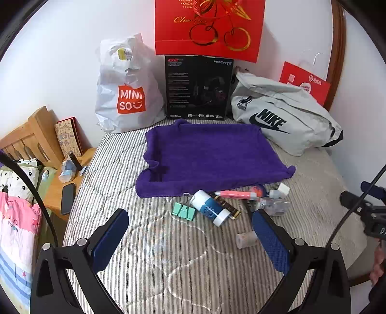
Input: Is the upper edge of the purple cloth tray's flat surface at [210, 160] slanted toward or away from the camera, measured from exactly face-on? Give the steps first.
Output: Normal (right, down, forward): x=0.03, y=-0.70, z=-0.71
Result: away from the camera
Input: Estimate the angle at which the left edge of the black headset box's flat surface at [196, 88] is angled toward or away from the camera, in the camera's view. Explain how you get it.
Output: Normal (right, down, forward): x=0.05, y=0.71, z=-0.70
Result: toward the camera by 5 degrees
